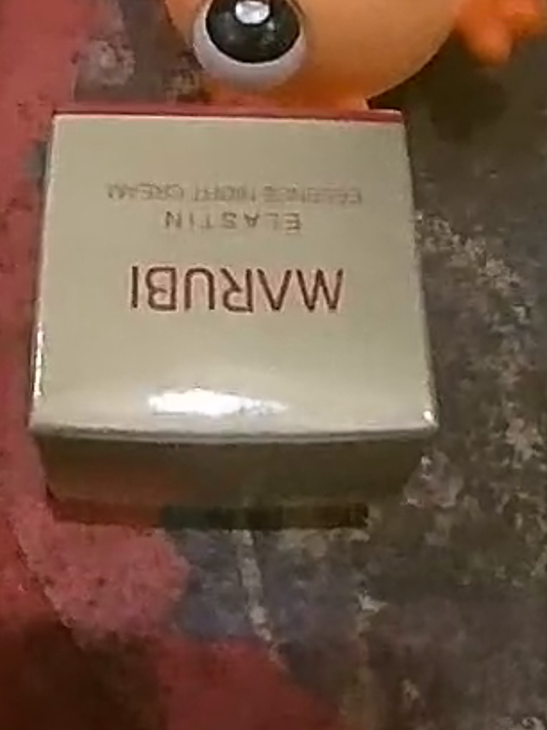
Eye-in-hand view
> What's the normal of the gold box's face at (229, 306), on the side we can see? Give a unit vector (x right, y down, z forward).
x=0.08, y=-0.28, z=-0.96
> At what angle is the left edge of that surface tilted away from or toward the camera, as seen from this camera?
3° toward the camera.
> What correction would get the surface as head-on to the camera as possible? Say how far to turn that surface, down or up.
Turn it 19° down.
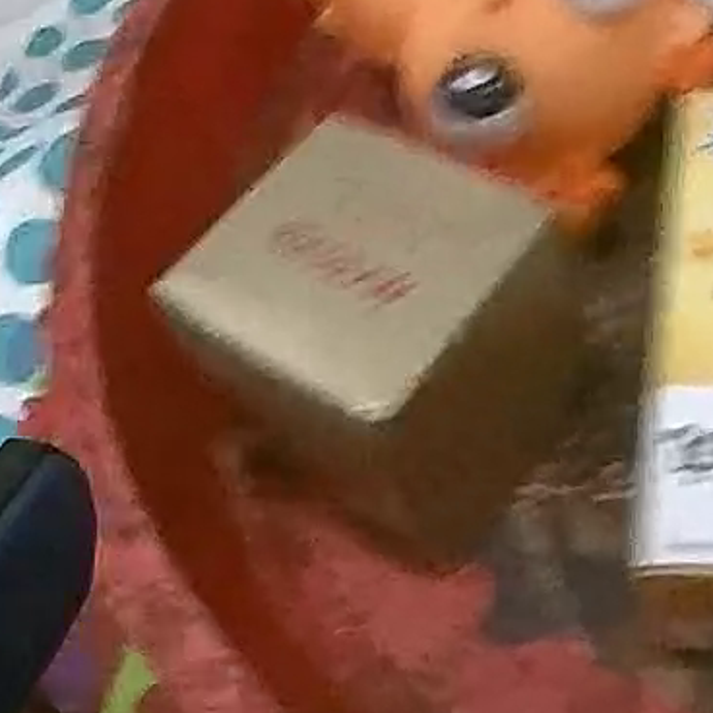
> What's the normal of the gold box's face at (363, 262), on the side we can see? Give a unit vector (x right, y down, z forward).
x=-0.28, y=-0.55, z=-0.79
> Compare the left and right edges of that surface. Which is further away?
The left edge.
